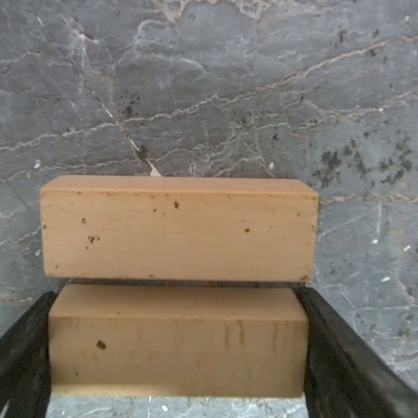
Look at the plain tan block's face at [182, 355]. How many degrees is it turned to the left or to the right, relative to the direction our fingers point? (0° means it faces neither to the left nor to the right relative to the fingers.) 0 degrees
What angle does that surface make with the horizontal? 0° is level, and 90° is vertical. 3 degrees
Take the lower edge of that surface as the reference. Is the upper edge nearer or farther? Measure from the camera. nearer
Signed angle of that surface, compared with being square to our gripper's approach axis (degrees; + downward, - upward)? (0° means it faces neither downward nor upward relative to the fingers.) -21
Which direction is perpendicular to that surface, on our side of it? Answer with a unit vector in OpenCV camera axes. x=0.11, y=0.30, z=-0.95
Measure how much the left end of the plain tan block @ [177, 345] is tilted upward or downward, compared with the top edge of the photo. upward by 2 degrees
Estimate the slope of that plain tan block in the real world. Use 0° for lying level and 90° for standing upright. 1 degree
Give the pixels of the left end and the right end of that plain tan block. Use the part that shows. [43, 340] and [312, 349]
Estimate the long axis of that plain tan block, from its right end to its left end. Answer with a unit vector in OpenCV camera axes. x=-0.99, y=-0.03, z=-0.12
